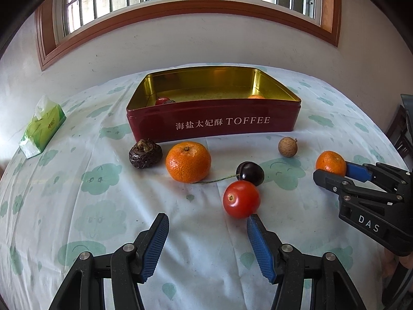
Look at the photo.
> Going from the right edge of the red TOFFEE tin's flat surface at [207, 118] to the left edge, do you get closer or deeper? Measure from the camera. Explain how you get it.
Normal (right, down, forward): [0.15, 0.67, -0.72]
Result: Closer
